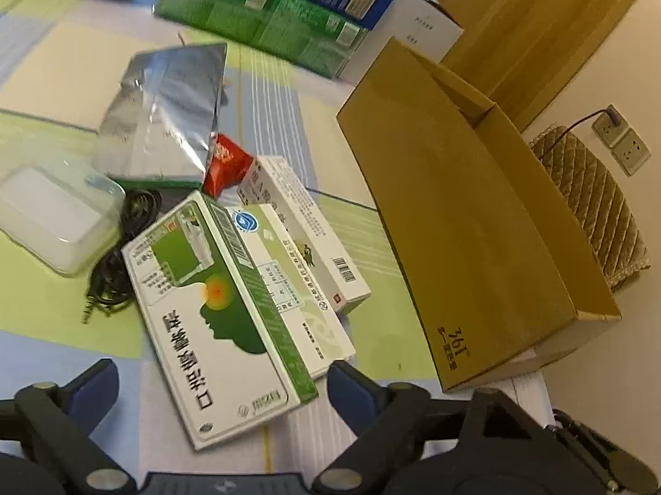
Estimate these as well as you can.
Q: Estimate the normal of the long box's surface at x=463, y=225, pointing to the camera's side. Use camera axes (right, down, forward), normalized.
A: [-0.81, -0.10, -0.58]
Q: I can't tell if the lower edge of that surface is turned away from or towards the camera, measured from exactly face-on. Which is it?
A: towards
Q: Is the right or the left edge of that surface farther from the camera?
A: left
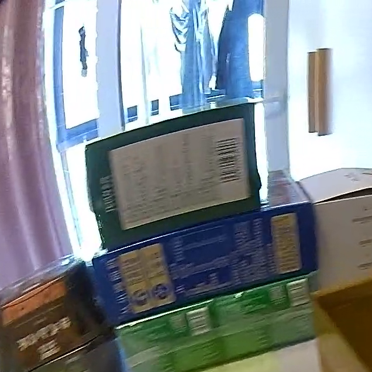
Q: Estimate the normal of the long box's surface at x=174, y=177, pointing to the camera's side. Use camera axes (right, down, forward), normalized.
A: [-0.06, 0.21, -0.98]
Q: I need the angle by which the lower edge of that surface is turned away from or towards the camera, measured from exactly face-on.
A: 11 deg away
